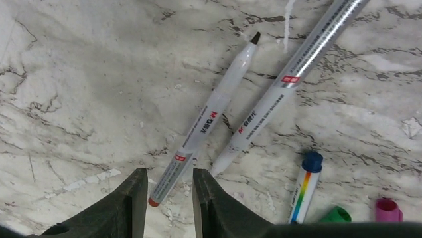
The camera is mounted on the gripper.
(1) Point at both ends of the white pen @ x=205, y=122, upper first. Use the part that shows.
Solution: x=260, y=33 and x=152, y=206
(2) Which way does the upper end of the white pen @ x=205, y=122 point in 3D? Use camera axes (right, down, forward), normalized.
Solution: [0.47, -0.75, -0.47]
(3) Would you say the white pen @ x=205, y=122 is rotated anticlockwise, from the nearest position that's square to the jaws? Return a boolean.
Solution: False
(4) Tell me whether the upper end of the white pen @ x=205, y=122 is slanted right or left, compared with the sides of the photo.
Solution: Right.
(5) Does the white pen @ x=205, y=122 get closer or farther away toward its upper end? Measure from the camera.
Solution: Closer.
